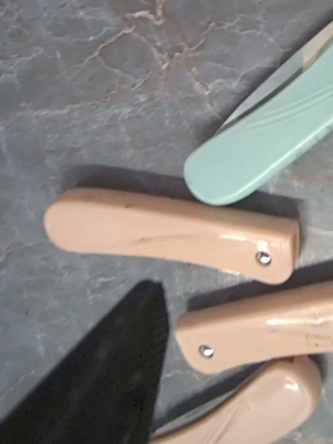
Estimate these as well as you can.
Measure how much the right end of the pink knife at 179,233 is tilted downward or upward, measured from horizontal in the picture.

10 deg downward

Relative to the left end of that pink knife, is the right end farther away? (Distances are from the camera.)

no

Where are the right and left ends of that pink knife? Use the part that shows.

299,254 and 46,209

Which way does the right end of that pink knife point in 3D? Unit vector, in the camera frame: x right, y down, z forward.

(0.87, 0.19, -0.45)

